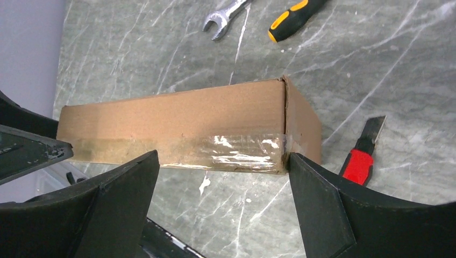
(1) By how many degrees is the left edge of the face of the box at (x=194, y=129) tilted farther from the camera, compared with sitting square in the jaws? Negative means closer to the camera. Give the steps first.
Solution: Normal (right, down, forward): [-0.46, -0.19, -0.87]
Line between the fingertips: [1.00, 0.00, -0.02]
Result: 26
